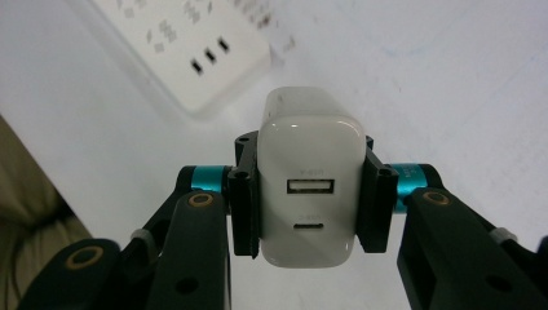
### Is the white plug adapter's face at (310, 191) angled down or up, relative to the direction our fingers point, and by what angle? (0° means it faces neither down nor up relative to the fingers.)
down by 1°

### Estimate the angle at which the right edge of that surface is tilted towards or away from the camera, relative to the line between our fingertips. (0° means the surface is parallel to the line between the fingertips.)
0°

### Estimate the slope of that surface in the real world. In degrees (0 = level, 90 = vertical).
25°

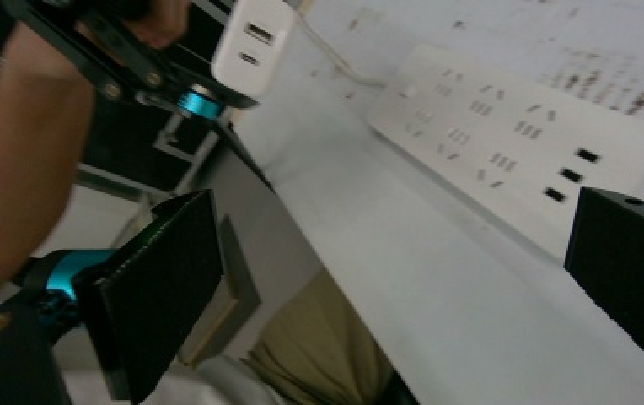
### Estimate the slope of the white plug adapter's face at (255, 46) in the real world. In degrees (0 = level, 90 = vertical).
66°

